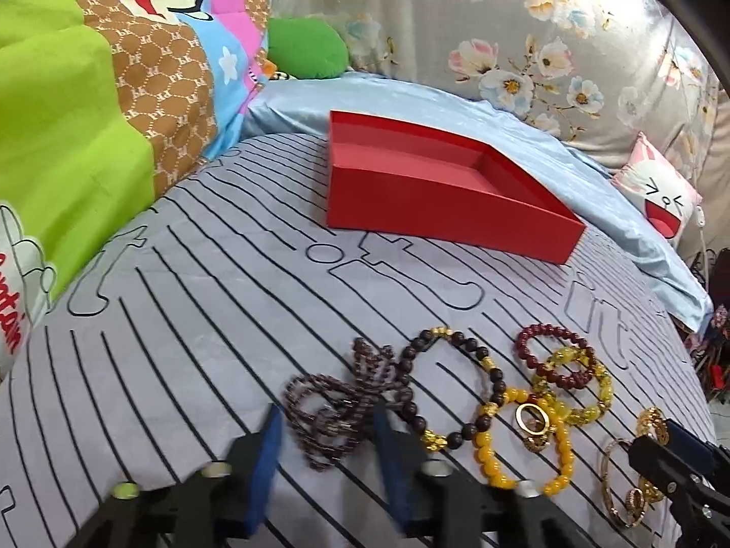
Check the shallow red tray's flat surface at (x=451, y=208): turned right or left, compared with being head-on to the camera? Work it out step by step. Normal (right, down, forward): x=0.09, y=0.66, z=-0.74
Result: right
